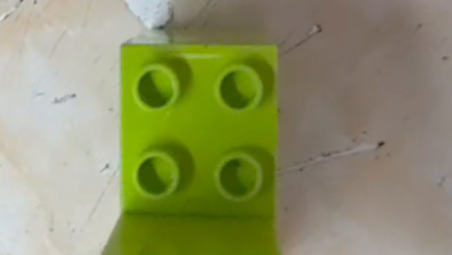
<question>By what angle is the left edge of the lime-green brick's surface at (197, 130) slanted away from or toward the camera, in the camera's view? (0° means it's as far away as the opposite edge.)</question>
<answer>0 degrees.</answer>
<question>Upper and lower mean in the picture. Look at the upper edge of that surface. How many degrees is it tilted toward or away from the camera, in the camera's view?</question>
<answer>Toward by 7 degrees.</answer>
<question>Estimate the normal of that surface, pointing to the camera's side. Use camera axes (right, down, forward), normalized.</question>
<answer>x=0.03, y=0.13, z=-0.99</answer>
